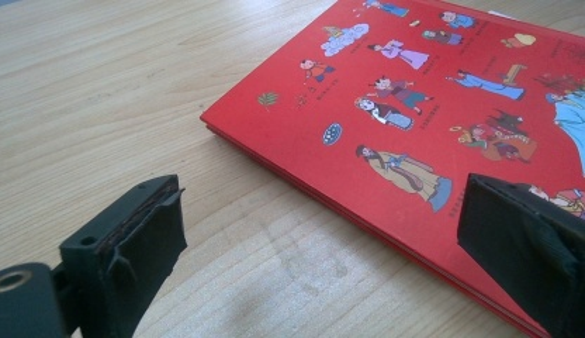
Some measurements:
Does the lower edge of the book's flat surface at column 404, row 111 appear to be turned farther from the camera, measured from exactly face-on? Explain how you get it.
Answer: Normal (right, down, forward): (-0.09, -0.54, -0.84)
Result: no
